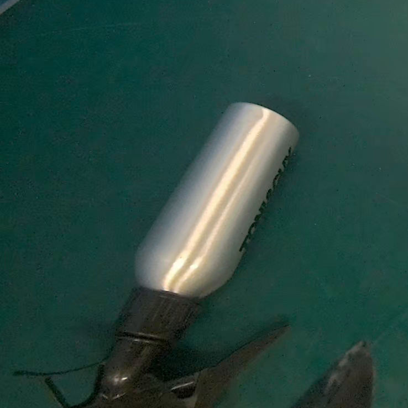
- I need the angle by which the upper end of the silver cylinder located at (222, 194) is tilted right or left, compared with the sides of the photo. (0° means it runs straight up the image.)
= Right by 26 deg
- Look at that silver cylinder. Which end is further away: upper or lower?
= Upper
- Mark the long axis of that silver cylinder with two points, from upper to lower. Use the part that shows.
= (264, 107) and (173, 294)
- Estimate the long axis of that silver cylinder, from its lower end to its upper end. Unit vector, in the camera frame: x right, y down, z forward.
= x=0.35, y=-0.92, z=0.18
